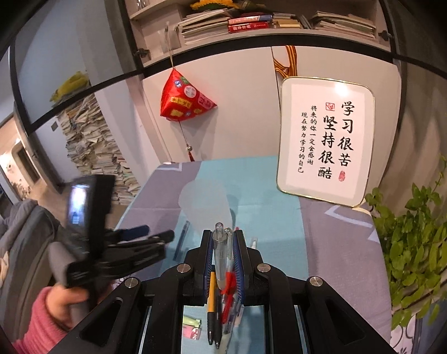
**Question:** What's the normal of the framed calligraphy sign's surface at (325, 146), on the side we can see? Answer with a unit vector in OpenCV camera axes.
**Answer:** (-0.53, 0.22, -0.82)

